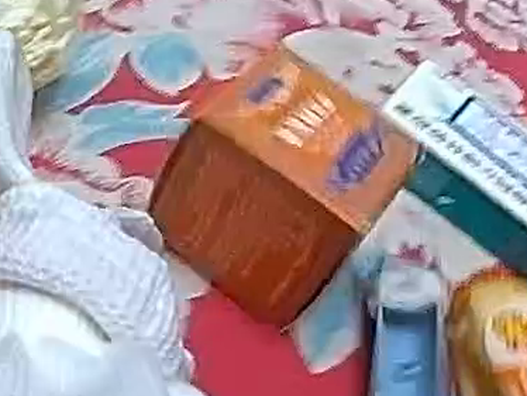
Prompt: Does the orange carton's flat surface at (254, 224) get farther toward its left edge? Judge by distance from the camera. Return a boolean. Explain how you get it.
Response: Normal (right, down, forward): [-0.44, 0.49, -0.76]
Result: True

